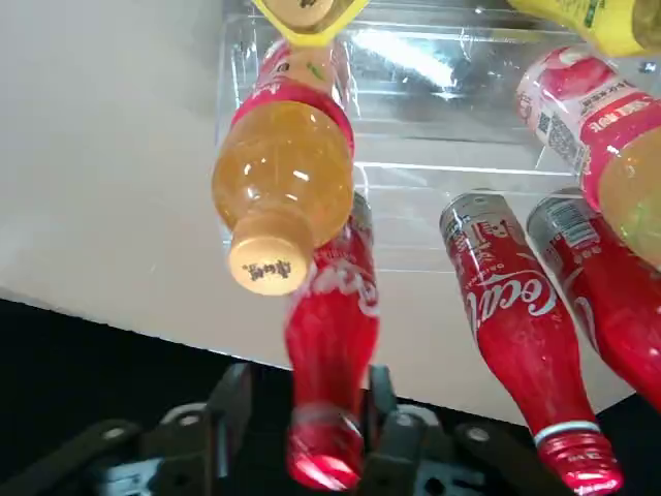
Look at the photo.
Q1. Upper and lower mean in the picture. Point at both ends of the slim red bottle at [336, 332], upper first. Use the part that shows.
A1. [358, 194] and [311, 487]

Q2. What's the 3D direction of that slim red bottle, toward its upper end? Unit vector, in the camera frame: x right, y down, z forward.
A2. (0.13, -0.59, 0.80)

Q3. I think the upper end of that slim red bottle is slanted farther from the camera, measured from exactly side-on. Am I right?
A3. yes

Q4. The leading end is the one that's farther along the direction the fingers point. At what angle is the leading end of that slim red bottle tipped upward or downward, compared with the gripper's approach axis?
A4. up by 30°

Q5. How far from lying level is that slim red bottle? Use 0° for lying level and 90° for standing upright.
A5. 82°

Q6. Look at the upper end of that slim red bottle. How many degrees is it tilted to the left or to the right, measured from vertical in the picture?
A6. right by 9°

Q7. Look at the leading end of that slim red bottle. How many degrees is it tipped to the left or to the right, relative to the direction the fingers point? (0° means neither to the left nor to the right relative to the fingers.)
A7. right by 8°

